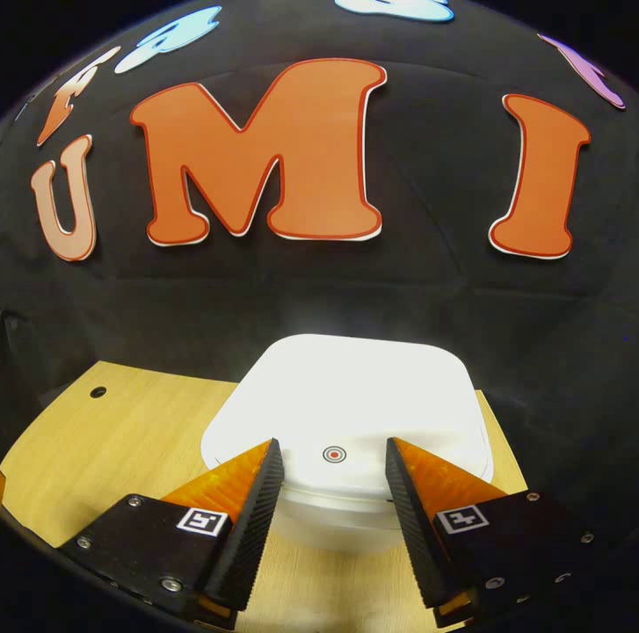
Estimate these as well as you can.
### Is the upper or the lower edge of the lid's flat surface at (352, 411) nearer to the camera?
lower

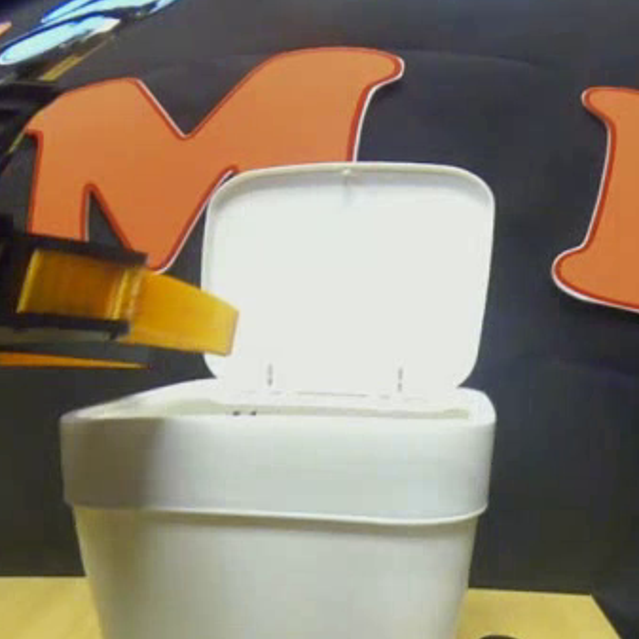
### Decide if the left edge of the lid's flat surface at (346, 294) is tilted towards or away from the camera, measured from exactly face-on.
away

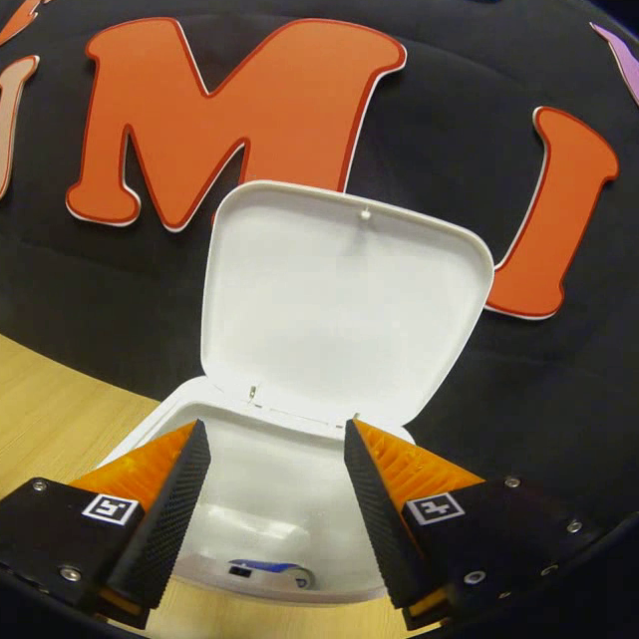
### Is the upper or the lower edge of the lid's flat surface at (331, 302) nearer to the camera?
upper

